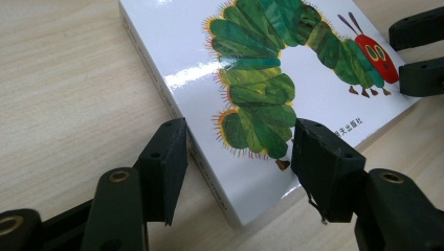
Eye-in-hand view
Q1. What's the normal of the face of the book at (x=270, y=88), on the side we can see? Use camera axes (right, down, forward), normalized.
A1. x=0.28, y=-0.33, z=-0.90

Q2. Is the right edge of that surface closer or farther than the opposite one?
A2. Farther

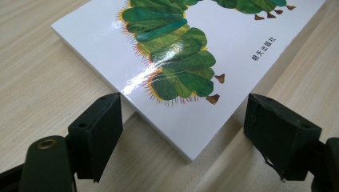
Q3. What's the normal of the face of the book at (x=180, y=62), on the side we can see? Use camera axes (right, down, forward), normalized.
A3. x=0.01, y=-0.44, z=-0.90

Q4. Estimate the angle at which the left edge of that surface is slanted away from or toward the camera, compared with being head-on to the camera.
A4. 5 degrees toward

